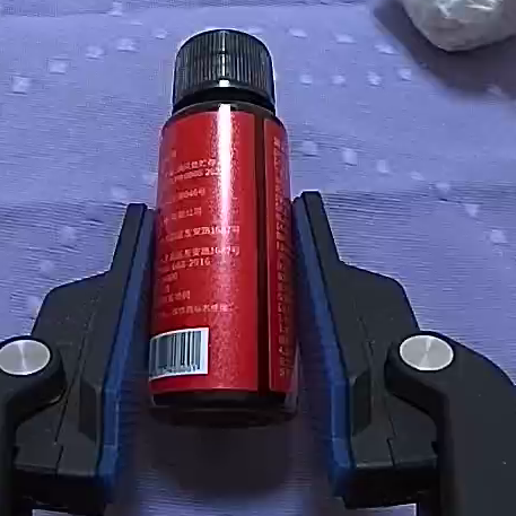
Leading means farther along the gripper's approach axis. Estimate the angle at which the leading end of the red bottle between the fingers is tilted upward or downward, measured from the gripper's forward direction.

38° upward

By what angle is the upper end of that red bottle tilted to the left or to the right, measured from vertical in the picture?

1° to the right

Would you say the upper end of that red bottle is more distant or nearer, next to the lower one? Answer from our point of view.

More distant

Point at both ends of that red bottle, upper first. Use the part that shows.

column 224, row 29 and column 216, row 415

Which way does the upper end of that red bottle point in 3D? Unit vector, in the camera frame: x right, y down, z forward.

[-0.01, -0.94, 0.35]

